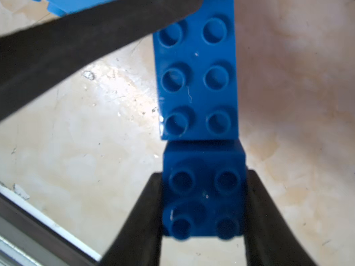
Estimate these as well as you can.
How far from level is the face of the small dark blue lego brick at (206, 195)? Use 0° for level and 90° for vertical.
9 degrees

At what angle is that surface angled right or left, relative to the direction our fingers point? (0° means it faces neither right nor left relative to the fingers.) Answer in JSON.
{"direction": "right", "degrees": 1}

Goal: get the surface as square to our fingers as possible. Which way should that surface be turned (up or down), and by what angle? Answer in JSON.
{"turn": "down", "degrees": 27}

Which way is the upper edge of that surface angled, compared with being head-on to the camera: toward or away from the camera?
toward

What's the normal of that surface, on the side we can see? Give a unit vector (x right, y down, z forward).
[-0.08, 0.26, -0.96]

